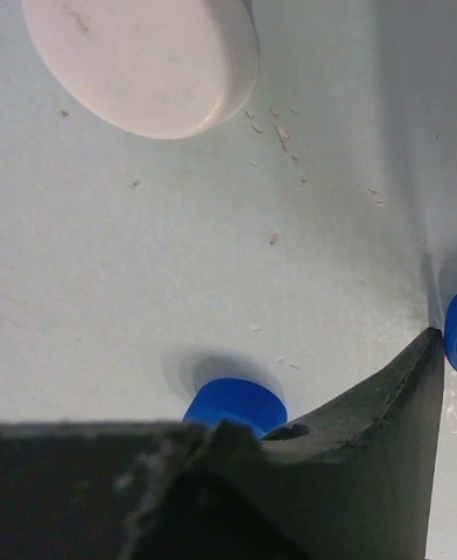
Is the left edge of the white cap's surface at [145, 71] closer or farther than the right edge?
Farther
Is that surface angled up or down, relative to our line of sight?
Down
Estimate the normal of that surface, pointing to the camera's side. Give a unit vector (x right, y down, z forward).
x=-0.41, y=0.55, z=-0.73
